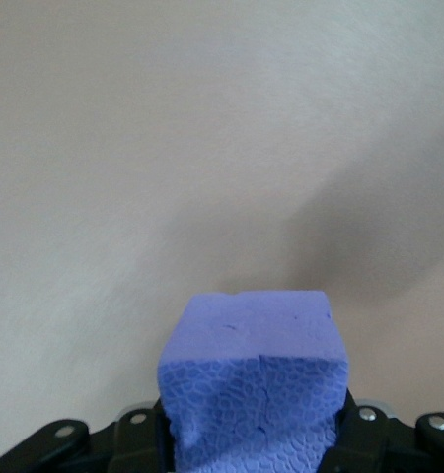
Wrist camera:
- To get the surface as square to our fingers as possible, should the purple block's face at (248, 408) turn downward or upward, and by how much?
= turn it 1 degree downward
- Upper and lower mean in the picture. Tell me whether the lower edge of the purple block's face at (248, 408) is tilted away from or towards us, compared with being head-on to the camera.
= away from us
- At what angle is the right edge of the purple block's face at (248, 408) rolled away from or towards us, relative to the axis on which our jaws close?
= 2 degrees away from us
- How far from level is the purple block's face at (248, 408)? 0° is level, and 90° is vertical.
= 7 degrees
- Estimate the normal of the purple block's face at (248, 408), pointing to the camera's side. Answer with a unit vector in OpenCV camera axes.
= (-0.12, 0.09, -0.99)
